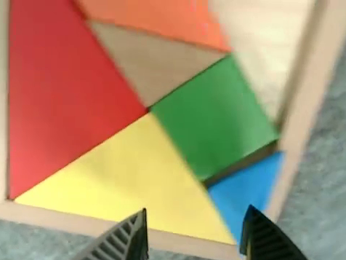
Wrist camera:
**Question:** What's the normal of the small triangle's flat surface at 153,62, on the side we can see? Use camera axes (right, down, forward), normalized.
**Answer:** [0.03, 0.34, -0.94]

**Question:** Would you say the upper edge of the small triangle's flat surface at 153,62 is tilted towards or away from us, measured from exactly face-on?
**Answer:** towards us

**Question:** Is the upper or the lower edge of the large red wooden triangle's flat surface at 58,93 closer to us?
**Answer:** the upper edge

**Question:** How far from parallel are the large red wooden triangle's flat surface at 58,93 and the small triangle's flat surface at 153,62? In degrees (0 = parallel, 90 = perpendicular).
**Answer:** 5 degrees

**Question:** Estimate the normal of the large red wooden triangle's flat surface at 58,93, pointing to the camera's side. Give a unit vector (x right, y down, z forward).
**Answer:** [0.01, 0.42, -0.91]

